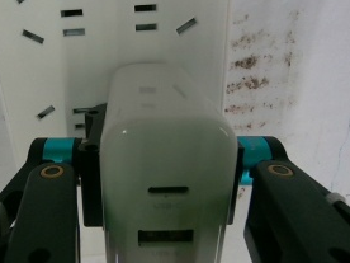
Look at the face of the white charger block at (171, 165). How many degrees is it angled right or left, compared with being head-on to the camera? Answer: Right by 12 degrees
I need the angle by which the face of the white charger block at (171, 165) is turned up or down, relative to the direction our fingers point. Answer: Down by 1 degree
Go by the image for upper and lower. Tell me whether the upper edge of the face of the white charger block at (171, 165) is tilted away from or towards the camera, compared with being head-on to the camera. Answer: Towards the camera
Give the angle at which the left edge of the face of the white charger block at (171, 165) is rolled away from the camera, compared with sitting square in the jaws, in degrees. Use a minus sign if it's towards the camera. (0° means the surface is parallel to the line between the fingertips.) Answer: -1
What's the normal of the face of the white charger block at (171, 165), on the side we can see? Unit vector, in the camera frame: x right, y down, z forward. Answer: [0.20, 0.39, -0.90]
